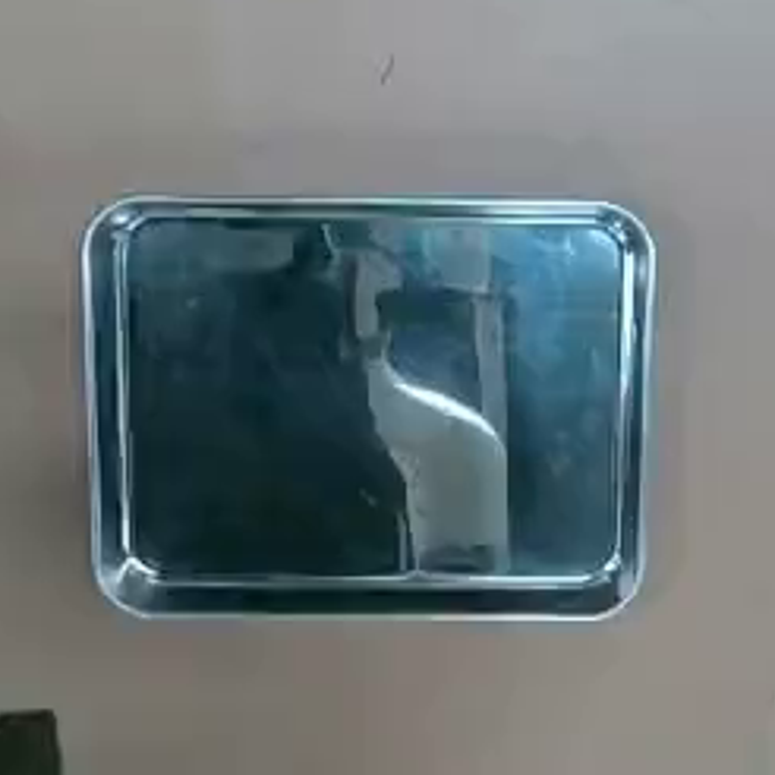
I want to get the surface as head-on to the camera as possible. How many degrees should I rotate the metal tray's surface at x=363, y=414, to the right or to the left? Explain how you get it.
Normal (right, down, forward): [-0.07, 0.23, -0.97]
Result: turn it right by 5°

